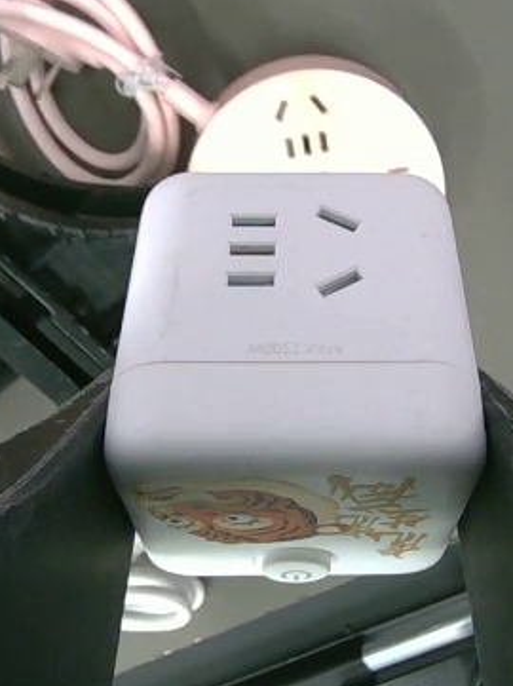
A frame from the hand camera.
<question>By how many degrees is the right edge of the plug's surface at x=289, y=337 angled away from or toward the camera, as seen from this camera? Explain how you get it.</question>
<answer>Normal (right, down, forward): [-0.06, -0.54, -0.84]
Result: 2° toward the camera</answer>
